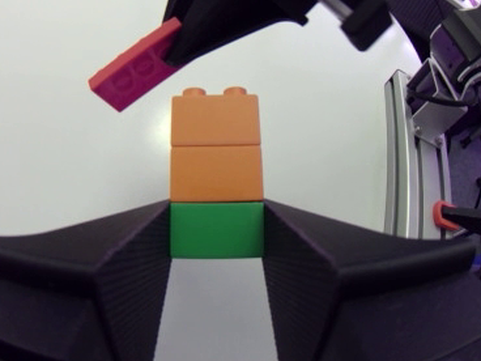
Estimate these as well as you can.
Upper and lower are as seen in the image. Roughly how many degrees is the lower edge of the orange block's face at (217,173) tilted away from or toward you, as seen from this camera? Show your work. Normal (right, down, forward): (0.07, -0.11, -0.99)
Result: 7 degrees toward me
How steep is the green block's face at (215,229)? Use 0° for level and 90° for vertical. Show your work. Normal (right, down, forward): (0.06, -0.06, -1.00)
Up: (0.24, -0.39, -0.89)
Result: 22 degrees
